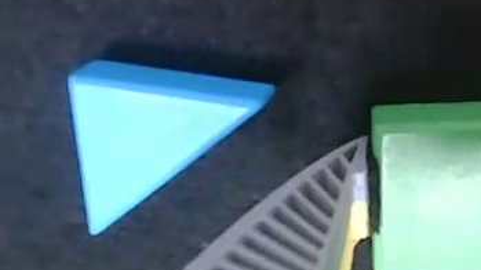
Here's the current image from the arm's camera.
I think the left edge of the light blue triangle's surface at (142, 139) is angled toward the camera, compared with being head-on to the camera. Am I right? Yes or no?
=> no
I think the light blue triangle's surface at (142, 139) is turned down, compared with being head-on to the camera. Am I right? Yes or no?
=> yes
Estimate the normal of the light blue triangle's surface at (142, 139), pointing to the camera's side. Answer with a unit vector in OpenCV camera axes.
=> [-0.26, 0.51, -0.82]
